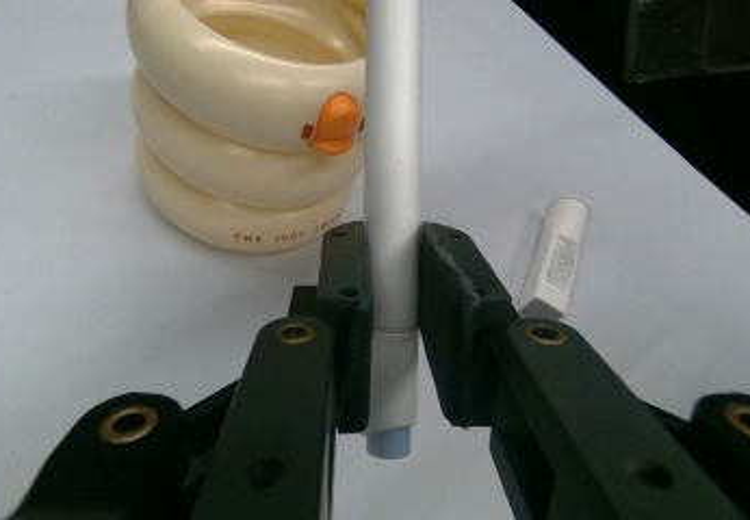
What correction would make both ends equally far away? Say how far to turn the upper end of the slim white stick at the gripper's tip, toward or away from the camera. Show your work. Ends: upper (395, 0); lower (392, 458)
Axis, lower to upper (right, down, forward): (0.00, -1.00, -0.09)
Result: Turn it 2 degrees away from the camera
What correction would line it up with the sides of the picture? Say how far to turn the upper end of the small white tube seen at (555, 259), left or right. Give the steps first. Ends: upper (570, 197); lower (540, 319)
Result: Turn it 14 degrees left
